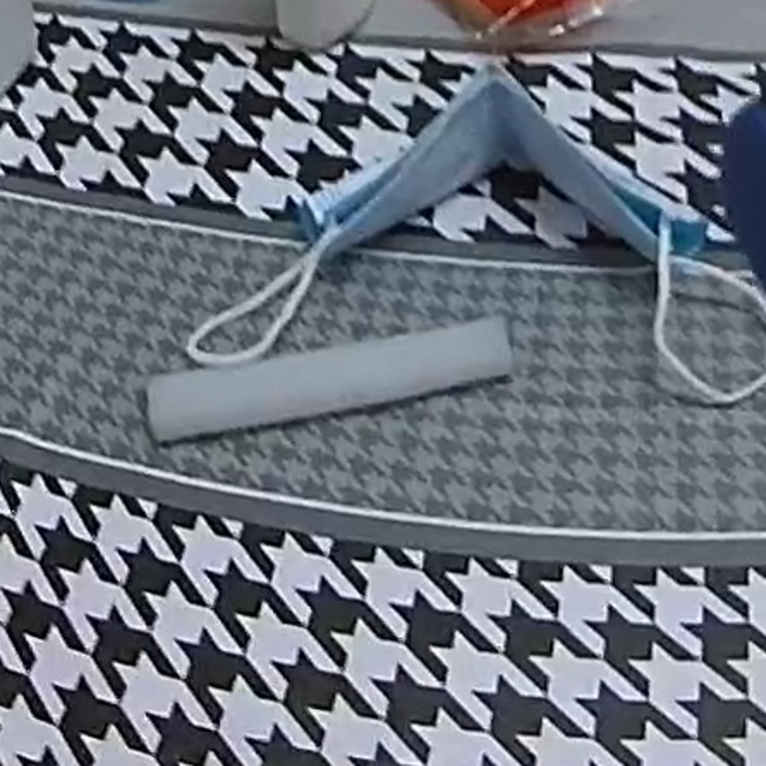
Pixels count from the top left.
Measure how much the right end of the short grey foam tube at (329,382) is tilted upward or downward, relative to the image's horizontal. up by 10°
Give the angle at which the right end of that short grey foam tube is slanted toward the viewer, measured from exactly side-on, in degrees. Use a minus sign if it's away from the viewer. -5
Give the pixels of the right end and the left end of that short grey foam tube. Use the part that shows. (510,343) and (147,410)
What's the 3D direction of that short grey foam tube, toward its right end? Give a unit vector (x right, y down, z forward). x=0.97, y=-0.20, z=0.12
